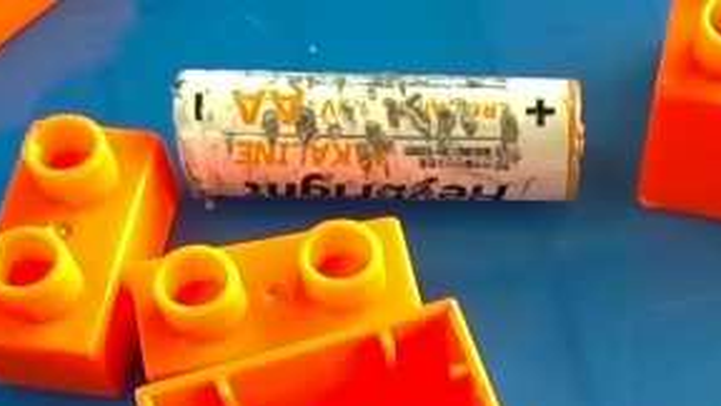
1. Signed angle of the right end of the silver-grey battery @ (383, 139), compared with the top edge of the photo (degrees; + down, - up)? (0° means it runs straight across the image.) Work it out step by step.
Ends: right (582, 143); left (175, 135)
Result: 1
